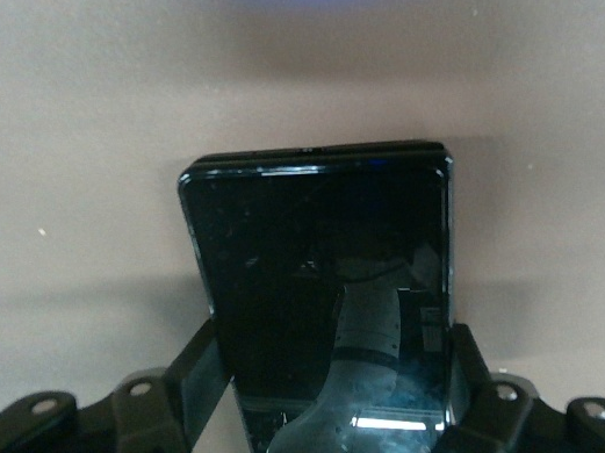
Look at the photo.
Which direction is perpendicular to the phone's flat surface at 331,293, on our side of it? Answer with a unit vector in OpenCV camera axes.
x=-0.20, y=0.44, z=-0.88
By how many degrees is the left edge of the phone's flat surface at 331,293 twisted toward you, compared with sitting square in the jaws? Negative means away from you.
-4
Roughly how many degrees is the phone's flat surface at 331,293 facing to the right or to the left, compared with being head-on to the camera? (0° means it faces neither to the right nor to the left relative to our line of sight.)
10 deg left.
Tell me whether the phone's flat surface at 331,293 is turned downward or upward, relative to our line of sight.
Down.
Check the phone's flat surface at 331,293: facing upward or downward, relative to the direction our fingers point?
Down.
